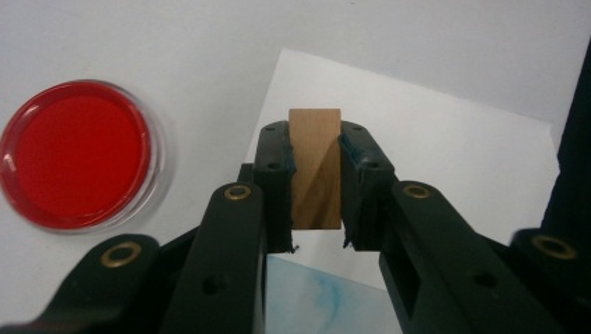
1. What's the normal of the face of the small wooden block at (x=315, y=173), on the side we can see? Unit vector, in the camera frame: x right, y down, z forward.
[0.01, 0.14, -0.99]
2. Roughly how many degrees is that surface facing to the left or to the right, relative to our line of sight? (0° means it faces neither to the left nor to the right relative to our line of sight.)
to the right by 4 deg
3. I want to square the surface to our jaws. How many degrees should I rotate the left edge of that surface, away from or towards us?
0 deg
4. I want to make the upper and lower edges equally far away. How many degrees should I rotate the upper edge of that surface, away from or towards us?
turn it away from us by 9 deg
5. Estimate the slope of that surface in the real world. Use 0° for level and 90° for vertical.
16 deg
